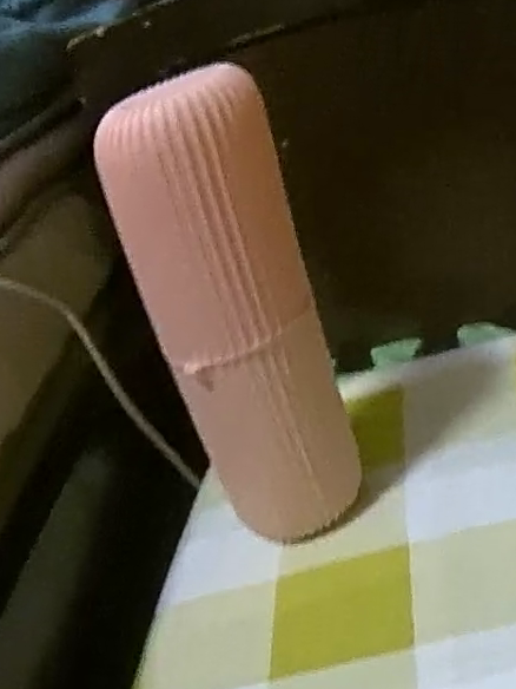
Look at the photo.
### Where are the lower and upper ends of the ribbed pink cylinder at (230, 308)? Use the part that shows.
(311, 538) and (168, 79)

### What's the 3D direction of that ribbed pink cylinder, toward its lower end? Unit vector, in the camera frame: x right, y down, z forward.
(0.31, 0.86, 0.42)

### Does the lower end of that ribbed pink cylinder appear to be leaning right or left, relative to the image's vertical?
right

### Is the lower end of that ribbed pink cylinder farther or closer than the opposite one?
farther

